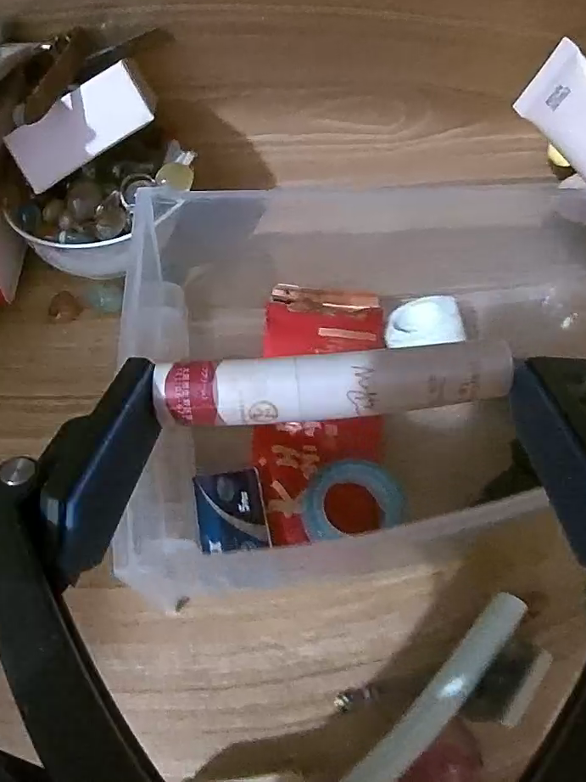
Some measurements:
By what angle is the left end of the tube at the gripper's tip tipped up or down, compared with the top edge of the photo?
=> down by 5°
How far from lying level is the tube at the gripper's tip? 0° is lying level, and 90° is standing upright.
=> 6°
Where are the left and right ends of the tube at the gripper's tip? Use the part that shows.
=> (x=154, y=395) and (x=513, y=367)
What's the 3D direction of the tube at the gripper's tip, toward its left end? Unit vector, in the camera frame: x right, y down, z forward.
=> x=-1.00, y=0.07, z=0.01
